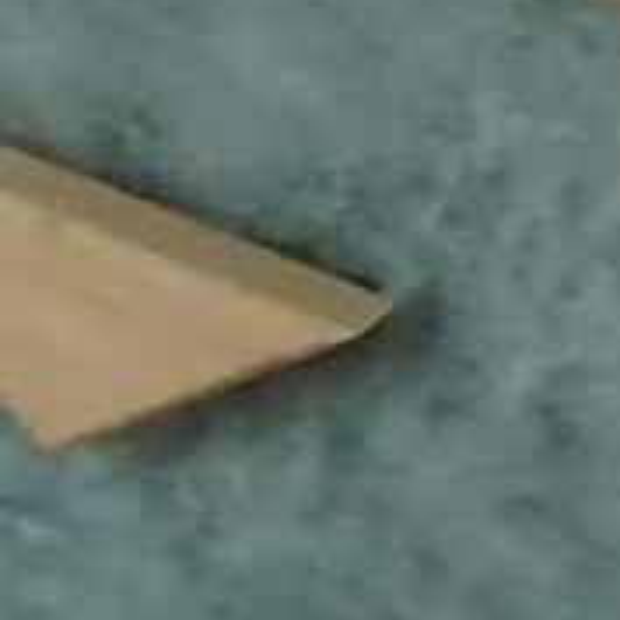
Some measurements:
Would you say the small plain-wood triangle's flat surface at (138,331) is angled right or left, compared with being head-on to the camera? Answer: left
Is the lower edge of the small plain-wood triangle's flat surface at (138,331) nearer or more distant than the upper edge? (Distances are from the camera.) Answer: more distant
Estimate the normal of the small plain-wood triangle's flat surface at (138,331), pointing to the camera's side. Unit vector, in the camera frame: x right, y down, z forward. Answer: (-0.51, 0.40, -0.76)
